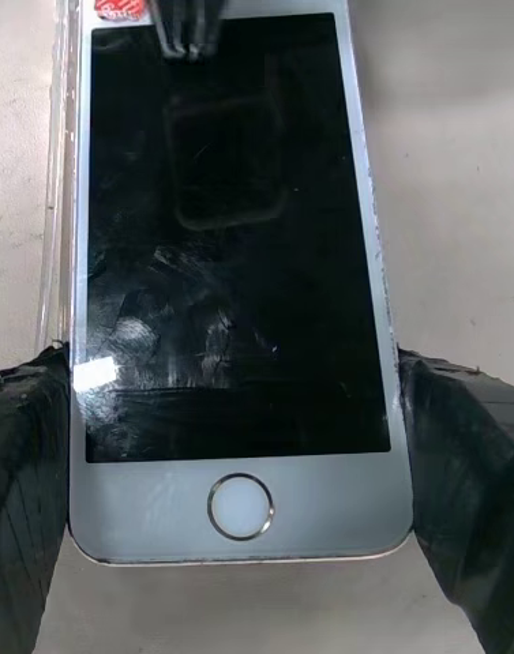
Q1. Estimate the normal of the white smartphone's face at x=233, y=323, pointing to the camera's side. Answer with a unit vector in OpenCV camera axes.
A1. [0.09, -0.25, -0.97]

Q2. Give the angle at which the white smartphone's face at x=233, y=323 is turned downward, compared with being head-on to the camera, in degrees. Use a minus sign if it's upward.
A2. -15

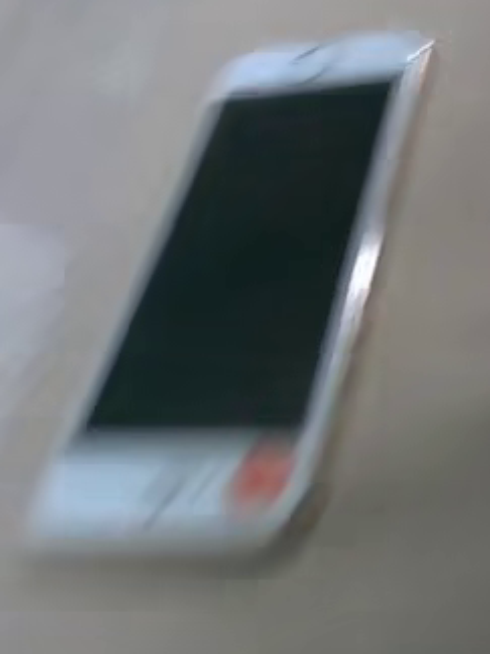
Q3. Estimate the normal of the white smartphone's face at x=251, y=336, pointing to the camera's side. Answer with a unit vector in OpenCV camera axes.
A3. [-0.55, -0.41, -0.72]

